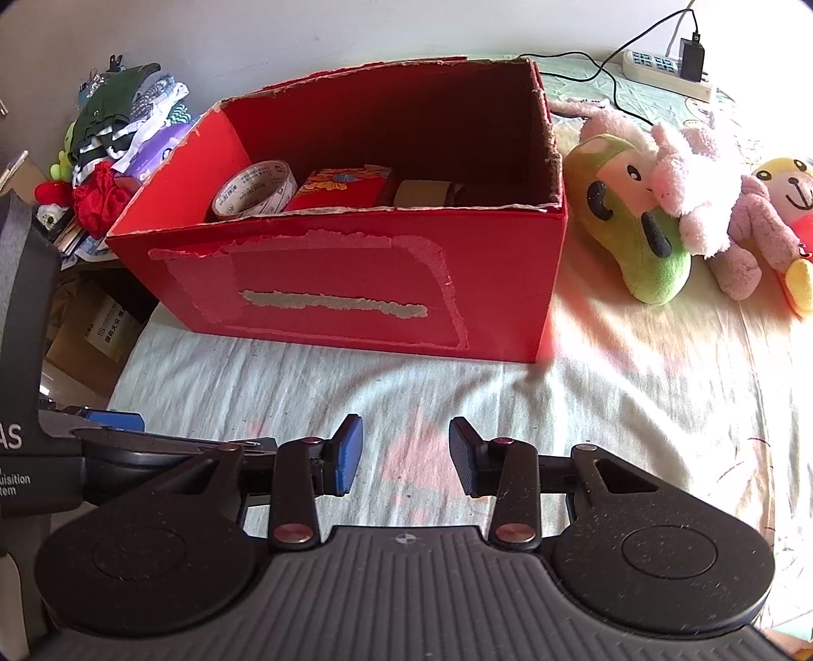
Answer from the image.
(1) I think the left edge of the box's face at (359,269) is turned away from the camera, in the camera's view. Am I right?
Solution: Yes
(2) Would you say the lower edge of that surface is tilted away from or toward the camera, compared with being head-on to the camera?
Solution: Away
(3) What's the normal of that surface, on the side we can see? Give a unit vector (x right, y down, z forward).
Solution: (-0.19, 0.86, -0.48)
